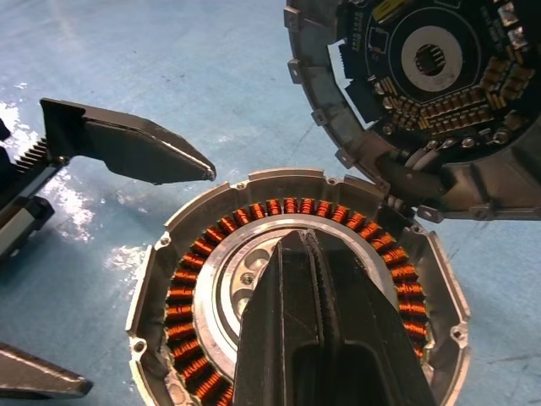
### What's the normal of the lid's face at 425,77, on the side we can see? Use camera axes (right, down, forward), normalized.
[-0.76, 0.48, -0.43]

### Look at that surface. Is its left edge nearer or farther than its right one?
farther

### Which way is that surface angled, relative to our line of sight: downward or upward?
downward

